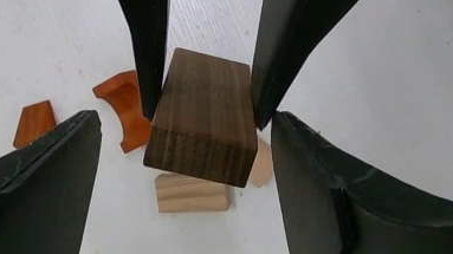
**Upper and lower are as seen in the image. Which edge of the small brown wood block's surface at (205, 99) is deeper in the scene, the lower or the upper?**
upper

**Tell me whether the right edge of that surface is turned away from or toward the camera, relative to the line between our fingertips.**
away

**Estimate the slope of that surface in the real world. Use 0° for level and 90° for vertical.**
74°

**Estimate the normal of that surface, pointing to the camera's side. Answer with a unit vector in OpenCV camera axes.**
[0.21, -0.84, -0.50]

